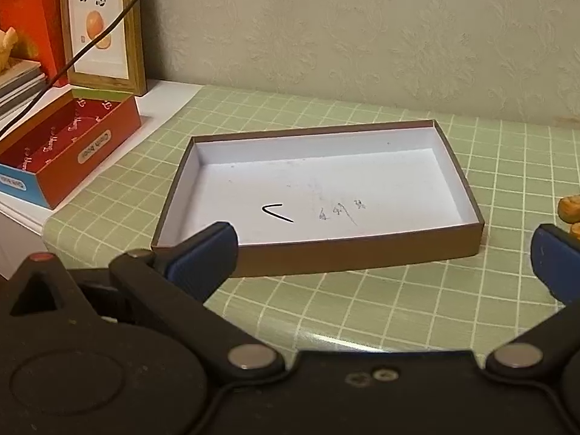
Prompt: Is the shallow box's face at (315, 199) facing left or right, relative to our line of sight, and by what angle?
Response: Left by 8°.

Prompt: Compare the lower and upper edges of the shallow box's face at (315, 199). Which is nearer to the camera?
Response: Lower.

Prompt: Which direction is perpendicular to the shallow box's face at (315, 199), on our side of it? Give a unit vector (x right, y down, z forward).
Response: x=-0.12, y=-0.75, z=-0.65

